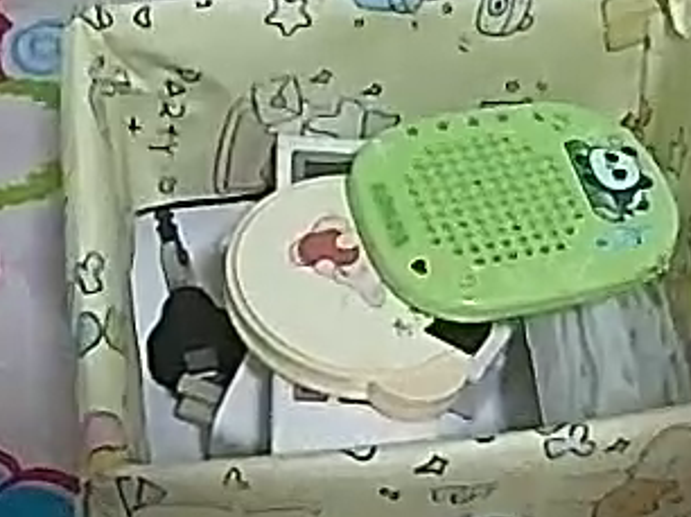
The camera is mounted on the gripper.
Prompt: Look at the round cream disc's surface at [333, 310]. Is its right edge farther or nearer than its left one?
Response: Farther.

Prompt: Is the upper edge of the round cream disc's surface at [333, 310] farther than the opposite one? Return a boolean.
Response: True

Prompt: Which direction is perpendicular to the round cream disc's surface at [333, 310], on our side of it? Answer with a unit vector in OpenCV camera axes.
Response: (0.12, -0.65, -0.75)

